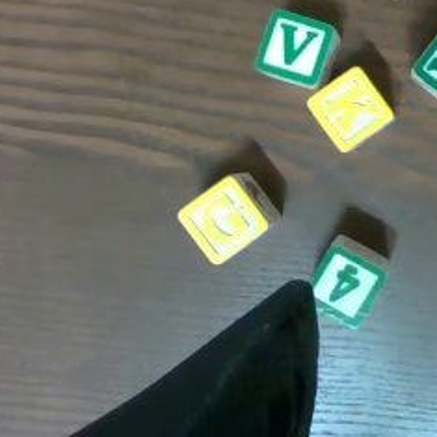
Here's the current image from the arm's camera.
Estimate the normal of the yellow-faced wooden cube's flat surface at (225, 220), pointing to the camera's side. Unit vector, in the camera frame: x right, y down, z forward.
(-0.28, 0.11, -0.95)
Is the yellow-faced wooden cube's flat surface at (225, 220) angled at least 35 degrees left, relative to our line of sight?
nope
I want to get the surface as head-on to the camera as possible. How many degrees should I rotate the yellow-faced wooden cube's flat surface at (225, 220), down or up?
turn it 7 degrees up
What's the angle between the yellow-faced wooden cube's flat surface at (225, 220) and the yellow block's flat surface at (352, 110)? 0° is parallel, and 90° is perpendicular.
1 degree
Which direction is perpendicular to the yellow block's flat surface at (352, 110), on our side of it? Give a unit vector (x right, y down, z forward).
(-0.28, 0.12, -0.95)
